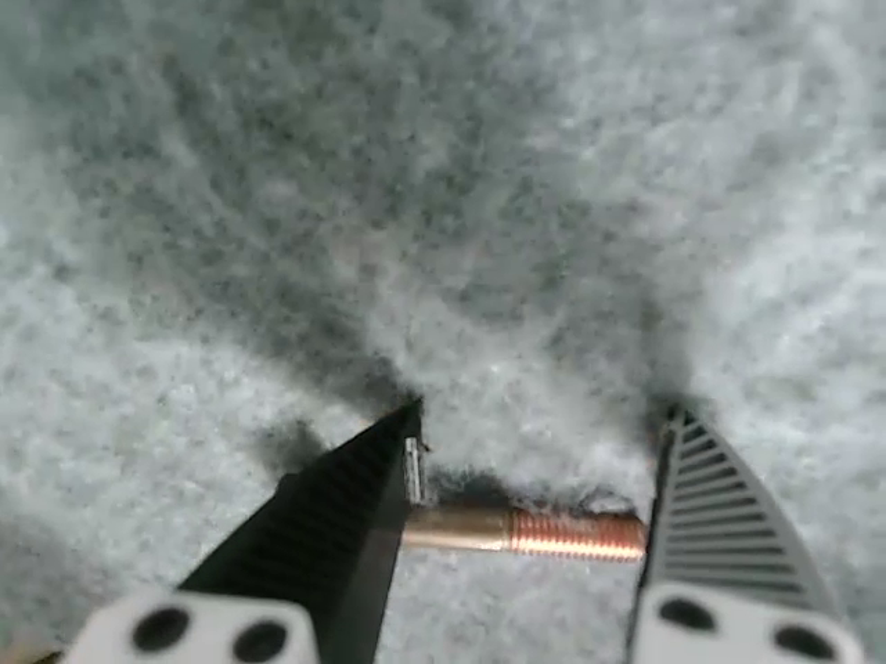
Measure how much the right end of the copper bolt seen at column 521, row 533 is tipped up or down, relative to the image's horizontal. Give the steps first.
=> Ends: right column 646, row 543; left column 404, row 525
Result: 4° down
